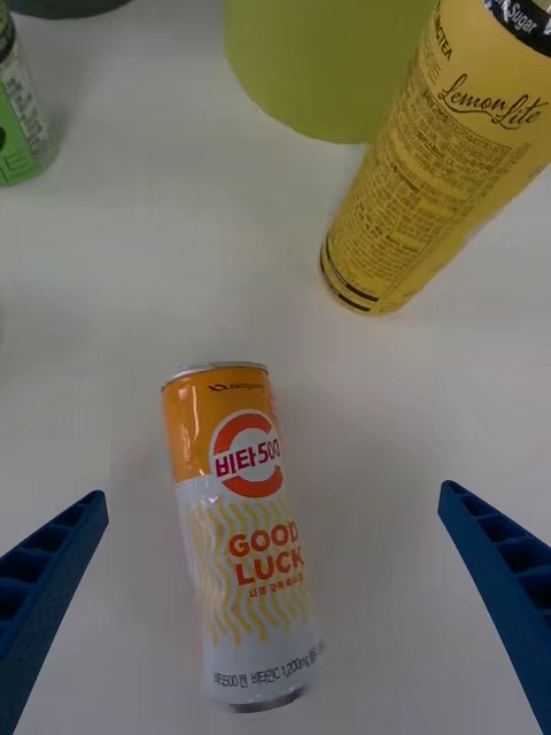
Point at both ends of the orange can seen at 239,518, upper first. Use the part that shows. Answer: 214,363 and 269,708
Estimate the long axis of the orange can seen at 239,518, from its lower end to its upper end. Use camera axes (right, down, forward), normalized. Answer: [-0.18, -0.95, 0.25]
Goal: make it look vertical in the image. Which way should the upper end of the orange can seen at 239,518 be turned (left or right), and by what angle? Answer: turn it 9 degrees right
